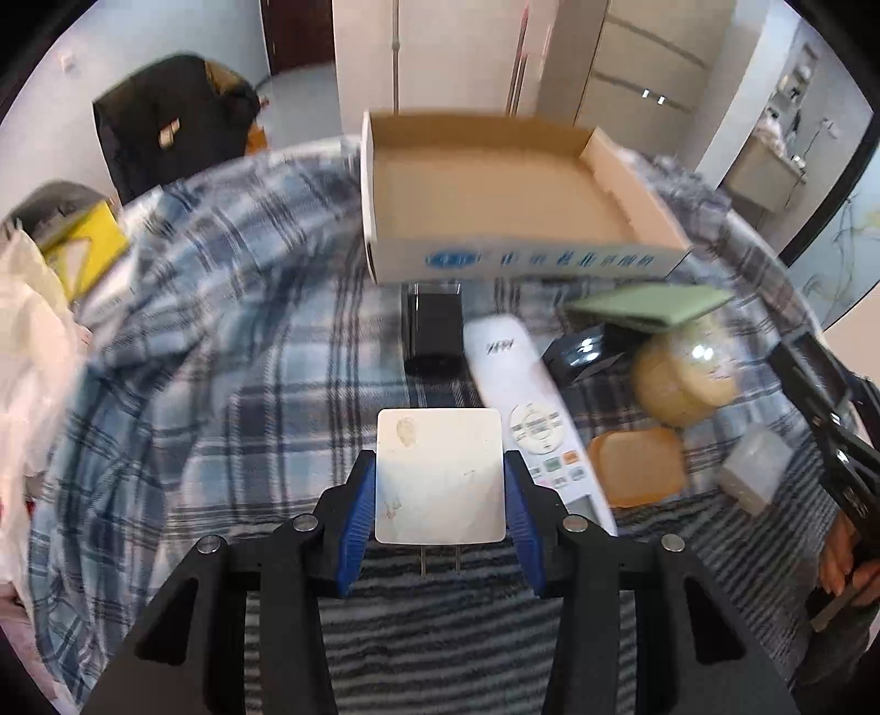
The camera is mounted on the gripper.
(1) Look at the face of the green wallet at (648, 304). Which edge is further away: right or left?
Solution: left
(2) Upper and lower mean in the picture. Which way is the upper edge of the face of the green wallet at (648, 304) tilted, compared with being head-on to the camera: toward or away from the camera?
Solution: away
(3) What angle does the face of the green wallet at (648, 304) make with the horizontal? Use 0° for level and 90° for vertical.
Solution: 53 deg
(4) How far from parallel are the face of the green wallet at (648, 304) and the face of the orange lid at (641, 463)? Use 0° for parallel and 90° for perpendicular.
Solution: 49 deg
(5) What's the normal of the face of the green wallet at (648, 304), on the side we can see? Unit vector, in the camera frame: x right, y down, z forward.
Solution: x=-0.30, y=-0.92, z=-0.27
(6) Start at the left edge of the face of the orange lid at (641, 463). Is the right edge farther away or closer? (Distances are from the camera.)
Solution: farther away
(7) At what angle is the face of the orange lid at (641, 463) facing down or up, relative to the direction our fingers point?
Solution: up by 42 deg
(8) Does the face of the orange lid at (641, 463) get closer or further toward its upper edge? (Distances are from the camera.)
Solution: further
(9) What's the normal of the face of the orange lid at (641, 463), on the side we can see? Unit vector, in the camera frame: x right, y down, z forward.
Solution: x=0.07, y=-0.48, z=-0.87
